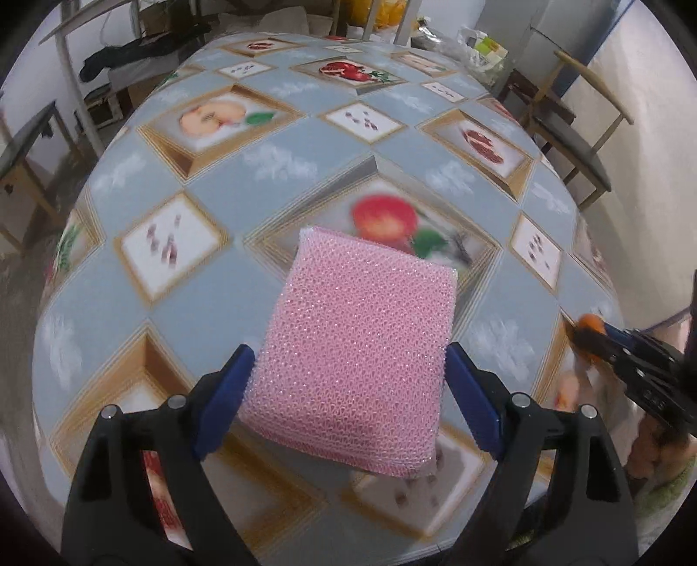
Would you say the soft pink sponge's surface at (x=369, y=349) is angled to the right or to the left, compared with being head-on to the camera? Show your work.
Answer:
Normal (right, down, forward): [0.09, -0.44, -0.89]
Result: To the right
